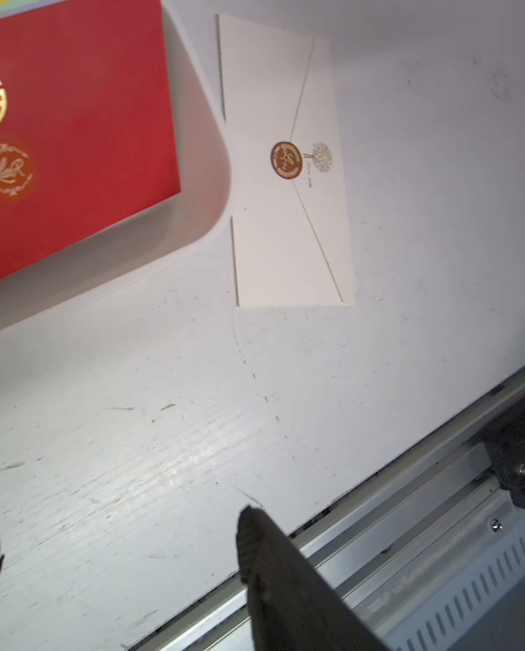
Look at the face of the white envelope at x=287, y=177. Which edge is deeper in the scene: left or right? The right edge
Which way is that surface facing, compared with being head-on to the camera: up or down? Up
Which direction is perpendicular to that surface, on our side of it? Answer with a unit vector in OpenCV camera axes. x=0.57, y=-0.09, z=-0.82
